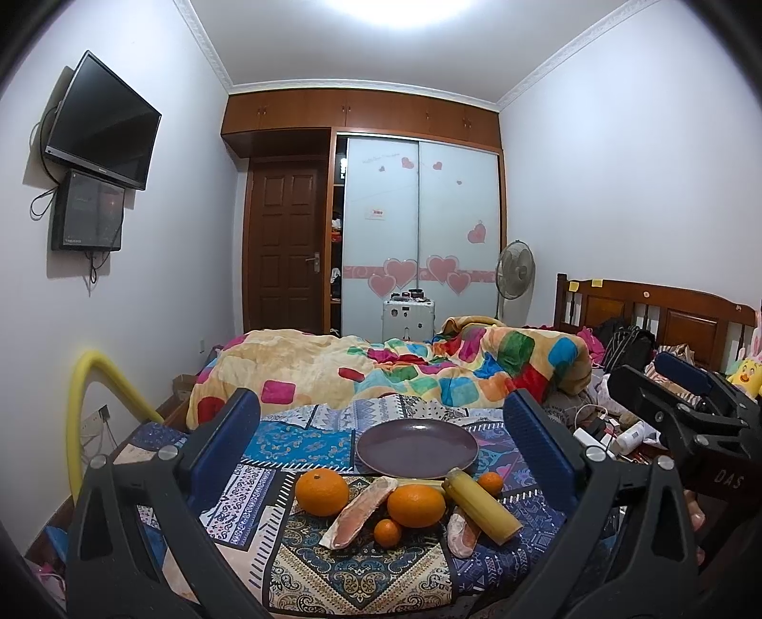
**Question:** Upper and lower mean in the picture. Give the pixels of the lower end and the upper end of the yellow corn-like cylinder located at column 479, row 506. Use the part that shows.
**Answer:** column 510, row 537 and column 448, row 473

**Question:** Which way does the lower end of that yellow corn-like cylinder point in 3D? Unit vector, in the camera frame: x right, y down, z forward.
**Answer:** [0.51, 0.42, -0.75]

